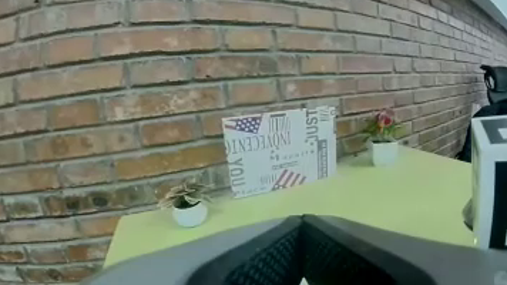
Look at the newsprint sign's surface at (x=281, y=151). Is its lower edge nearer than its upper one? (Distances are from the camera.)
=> no
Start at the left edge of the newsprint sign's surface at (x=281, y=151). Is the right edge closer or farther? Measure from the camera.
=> farther
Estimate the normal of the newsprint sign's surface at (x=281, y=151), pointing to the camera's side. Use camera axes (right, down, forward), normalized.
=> [0.22, 0.24, -0.95]
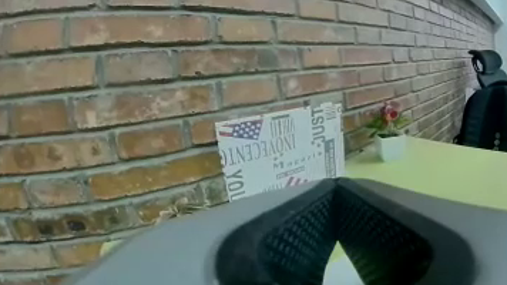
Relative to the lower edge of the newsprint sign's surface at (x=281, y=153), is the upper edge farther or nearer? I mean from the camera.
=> nearer
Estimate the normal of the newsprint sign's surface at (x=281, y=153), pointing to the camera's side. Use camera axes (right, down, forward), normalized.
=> [0.28, 0.27, -0.92]
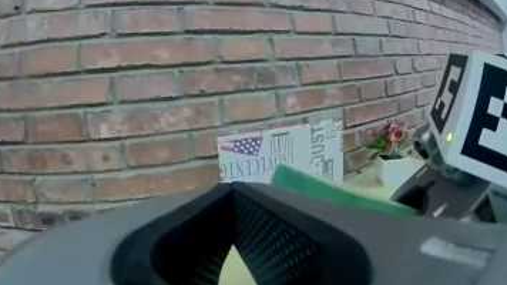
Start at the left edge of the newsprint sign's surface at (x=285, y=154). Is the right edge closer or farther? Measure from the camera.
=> farther
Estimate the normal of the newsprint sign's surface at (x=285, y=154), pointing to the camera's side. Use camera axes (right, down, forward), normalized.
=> [0.32, 0.23, -0.92]
